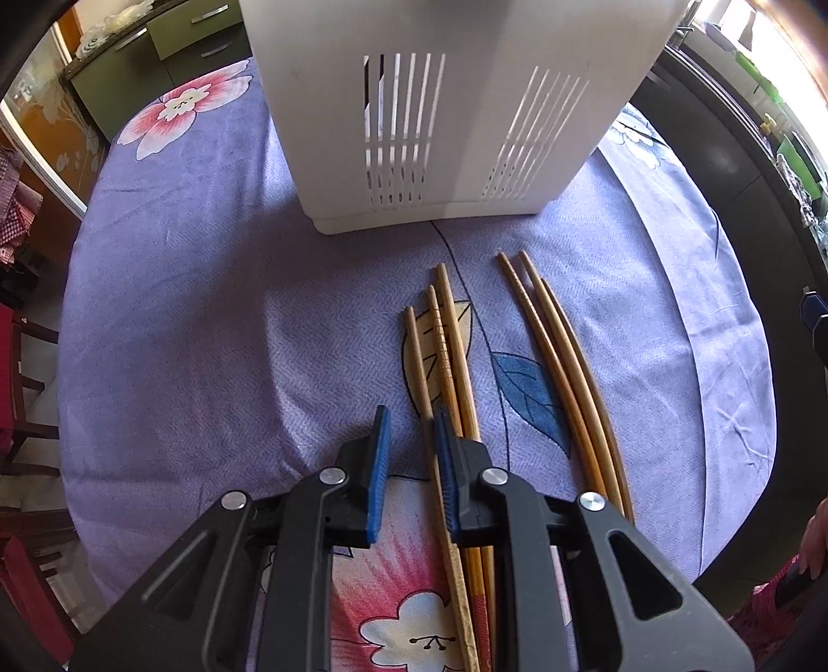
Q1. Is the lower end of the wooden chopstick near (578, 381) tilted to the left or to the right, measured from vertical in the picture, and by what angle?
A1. 20 degrees to the right.

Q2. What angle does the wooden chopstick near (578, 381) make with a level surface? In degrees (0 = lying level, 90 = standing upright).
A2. 2 degrees.

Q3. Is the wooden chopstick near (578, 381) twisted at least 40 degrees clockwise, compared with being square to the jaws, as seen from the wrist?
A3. Nope.

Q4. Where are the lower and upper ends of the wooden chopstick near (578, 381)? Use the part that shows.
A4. (618, 516) and (520, 251)

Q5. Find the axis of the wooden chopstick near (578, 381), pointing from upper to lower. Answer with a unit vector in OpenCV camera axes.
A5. [0.32, 0.91, -0.26]

